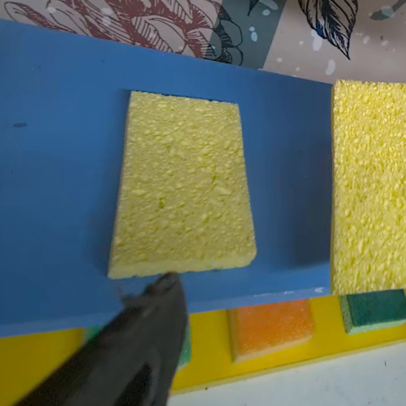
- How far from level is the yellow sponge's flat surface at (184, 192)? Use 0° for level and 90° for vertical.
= 0 deg.
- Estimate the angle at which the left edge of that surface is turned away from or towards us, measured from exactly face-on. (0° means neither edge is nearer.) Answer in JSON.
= {"direction": "towards", "degrees": 14}
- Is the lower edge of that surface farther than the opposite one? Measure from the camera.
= Nope.
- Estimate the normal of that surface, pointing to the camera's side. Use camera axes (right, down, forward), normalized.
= x=0.23, y=-0.54, z=-0.81
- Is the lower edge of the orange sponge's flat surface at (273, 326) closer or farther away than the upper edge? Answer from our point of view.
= Closer.
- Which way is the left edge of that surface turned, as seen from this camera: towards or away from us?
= Towards.
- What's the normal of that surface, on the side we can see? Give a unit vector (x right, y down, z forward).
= x=0.22, y=-0.40, z=-0.89
